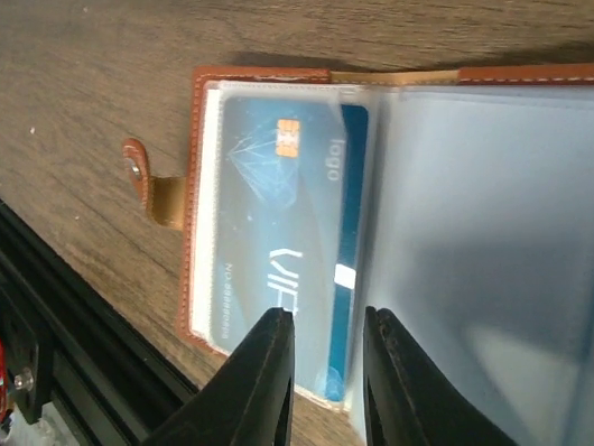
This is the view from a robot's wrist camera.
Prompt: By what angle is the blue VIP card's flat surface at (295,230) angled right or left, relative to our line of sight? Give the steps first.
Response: Normal (right, down, forward): (-0.66, 0.11, -0.74)
Result: 42° left

